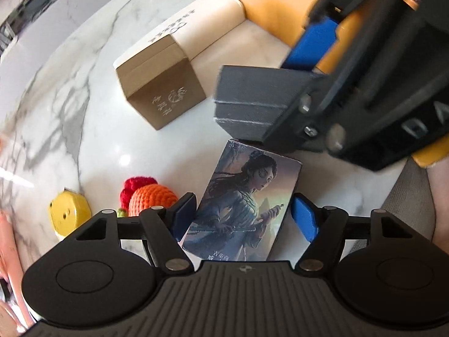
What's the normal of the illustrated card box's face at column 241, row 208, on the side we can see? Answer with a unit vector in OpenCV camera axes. x=-0.27, y=-0.14, z=-0.95
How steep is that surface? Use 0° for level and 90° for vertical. 9 degrees
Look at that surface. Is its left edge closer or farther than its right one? Farther
